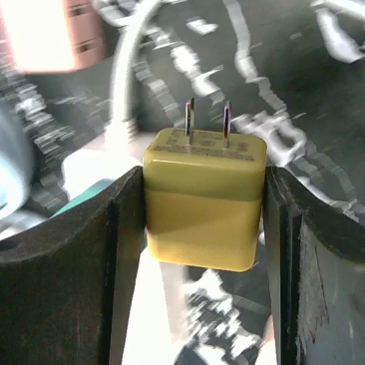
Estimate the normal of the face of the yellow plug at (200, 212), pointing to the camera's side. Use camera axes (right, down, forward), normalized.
x=-0.21, y=0.53, z=-0.82
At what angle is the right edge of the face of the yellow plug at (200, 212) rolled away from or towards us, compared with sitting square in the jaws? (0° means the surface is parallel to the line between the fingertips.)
8° towards
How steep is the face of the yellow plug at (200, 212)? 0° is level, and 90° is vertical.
14°
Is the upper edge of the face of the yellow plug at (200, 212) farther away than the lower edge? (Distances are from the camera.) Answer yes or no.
no
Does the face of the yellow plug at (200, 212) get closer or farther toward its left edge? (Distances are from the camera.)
farther
